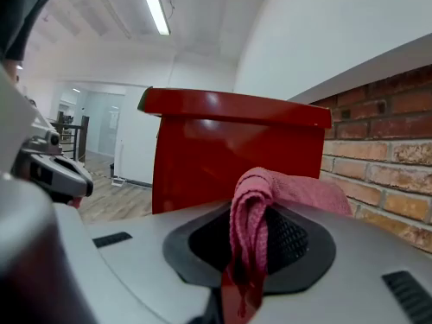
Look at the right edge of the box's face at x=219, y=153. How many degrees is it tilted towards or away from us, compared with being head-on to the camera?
towards by 1°
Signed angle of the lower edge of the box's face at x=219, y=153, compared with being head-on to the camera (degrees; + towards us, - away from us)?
-8
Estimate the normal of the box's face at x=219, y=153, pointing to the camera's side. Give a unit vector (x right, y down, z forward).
[-0.04, 0.19, -0.98]
